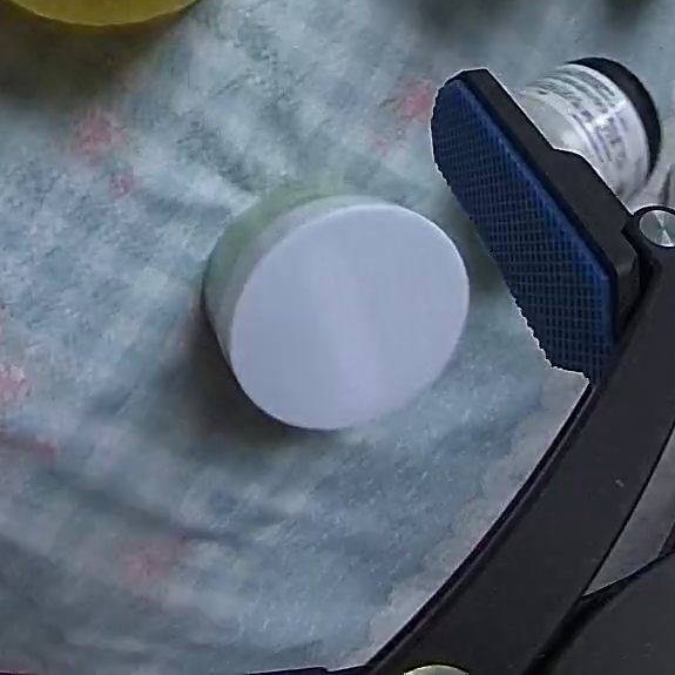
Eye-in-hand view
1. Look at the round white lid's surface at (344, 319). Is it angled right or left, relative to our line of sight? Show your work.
Normal (right, down, forward): [0.32, 0.38, -0.87]
Result: right
